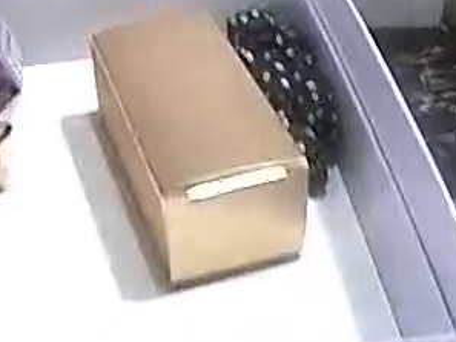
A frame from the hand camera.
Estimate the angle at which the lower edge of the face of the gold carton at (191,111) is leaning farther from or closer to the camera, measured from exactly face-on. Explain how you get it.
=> Normal (right, down, forward): [-0.03, -0.77, -0.64]
Result: closer by 54 degrees
